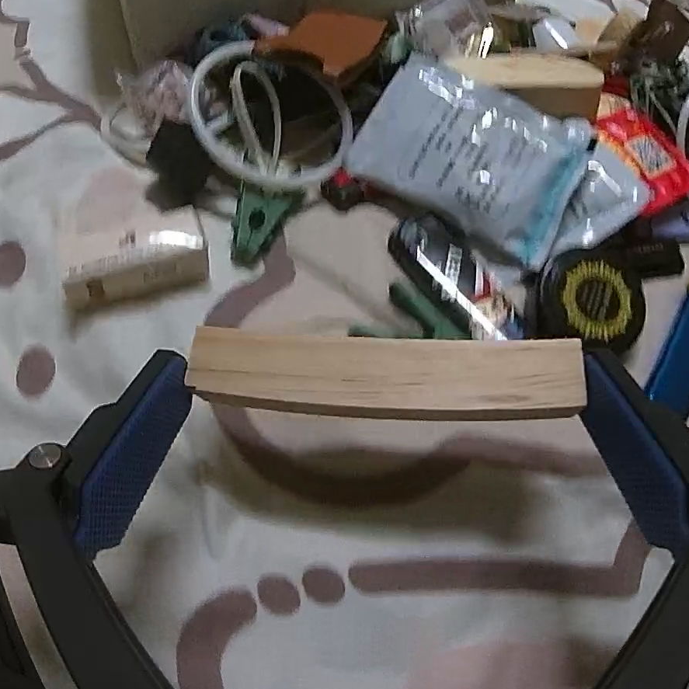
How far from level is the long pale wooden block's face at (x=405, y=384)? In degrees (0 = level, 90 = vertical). 11 deg
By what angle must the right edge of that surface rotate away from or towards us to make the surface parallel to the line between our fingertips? turn it 4 deg away from us
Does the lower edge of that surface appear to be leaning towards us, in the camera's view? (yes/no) yes
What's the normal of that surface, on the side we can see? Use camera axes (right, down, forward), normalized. [-0.12, -0.37, -0.92]
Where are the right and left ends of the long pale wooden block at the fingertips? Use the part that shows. (x=586, y=378) and (x=187, y=364)
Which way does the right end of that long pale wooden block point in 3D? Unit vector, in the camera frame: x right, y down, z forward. [0.99, 0.04, -0.15]
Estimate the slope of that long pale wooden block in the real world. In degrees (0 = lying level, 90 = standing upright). 9 deg
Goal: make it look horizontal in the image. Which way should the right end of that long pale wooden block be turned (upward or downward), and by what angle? turn it 2 deg up
